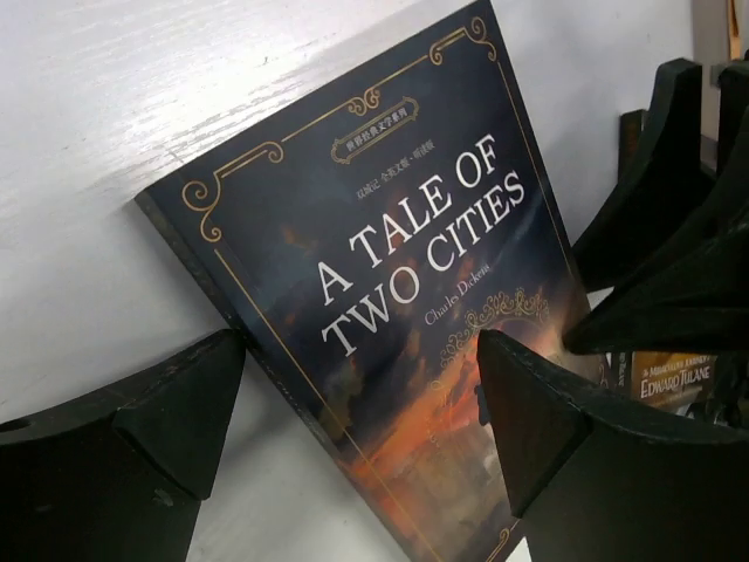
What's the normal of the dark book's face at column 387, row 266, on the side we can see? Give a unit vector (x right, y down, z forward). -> [0.53, 0.09, -0.84]
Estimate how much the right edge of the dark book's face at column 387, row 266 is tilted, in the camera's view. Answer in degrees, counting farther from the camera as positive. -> 34
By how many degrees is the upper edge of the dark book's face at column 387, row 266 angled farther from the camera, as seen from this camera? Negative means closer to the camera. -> -4
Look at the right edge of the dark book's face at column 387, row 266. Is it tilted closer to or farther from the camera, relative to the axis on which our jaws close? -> Farther
